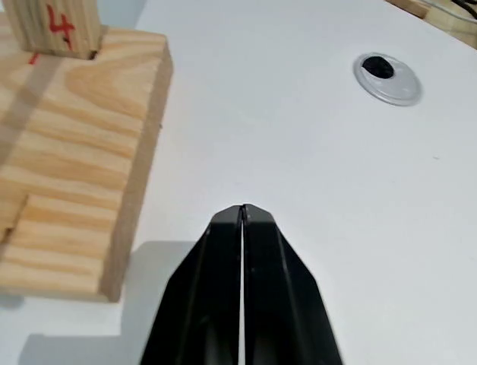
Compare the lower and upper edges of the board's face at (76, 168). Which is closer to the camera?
Lower
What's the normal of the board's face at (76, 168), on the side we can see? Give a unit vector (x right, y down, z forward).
[0.10, -0.45, -0.89]
